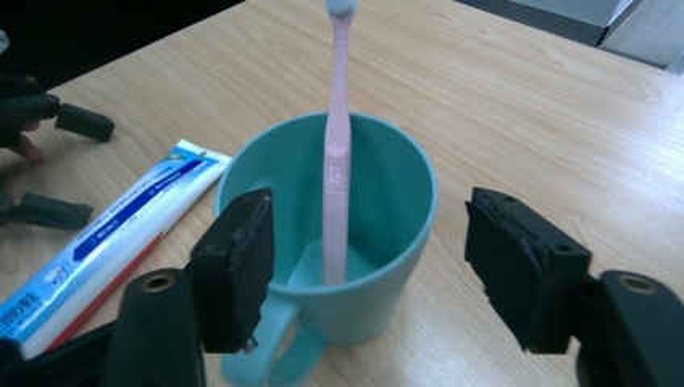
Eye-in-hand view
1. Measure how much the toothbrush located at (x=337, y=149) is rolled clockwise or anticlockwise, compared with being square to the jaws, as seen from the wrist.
Clockwise by 2 degrees
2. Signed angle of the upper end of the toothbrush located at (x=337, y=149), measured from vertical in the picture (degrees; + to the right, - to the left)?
2
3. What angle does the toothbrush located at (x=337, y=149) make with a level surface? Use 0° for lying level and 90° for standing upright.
50 degrees
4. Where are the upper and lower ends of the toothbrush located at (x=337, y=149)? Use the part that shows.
(x=342, y=0) and (x=332, y=284)
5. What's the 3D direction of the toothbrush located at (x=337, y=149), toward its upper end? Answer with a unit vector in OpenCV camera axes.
(0.04, -0.97, -0.23)
